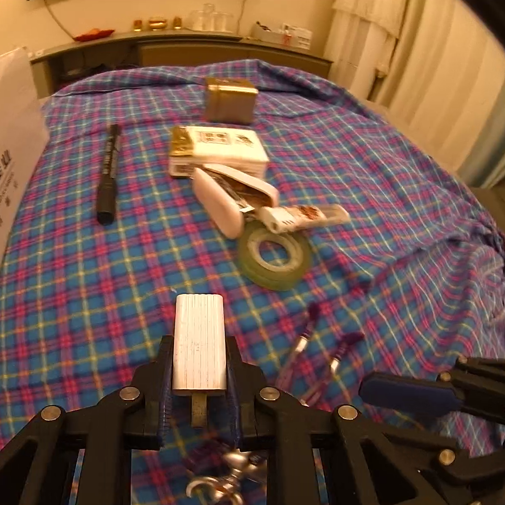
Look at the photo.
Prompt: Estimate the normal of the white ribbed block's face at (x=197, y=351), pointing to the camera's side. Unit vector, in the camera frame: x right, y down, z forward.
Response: x=0.20, y=-0.58, z=-0.79

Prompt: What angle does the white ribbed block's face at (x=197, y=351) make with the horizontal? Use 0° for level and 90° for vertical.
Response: 1 degree

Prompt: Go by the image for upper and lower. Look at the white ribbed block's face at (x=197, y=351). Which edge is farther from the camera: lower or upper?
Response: The upper edge

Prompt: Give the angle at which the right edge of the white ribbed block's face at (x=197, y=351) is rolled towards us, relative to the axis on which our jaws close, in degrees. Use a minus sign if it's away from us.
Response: 0

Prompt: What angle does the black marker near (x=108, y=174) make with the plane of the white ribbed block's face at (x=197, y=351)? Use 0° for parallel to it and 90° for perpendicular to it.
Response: 1 degree

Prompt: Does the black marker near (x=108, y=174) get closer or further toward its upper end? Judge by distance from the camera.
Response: Further

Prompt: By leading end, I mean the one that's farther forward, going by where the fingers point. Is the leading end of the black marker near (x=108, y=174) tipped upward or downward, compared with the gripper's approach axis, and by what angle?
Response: Upward by 45 degrees

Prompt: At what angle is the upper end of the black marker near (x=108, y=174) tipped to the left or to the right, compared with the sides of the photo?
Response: To the right by 6 degrees

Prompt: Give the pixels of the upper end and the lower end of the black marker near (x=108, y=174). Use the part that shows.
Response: (x=115, y=124) and (x=104, y=225)

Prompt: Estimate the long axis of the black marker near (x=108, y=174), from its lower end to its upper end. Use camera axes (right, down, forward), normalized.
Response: x=-0.28, y=-0.81, z=0.51

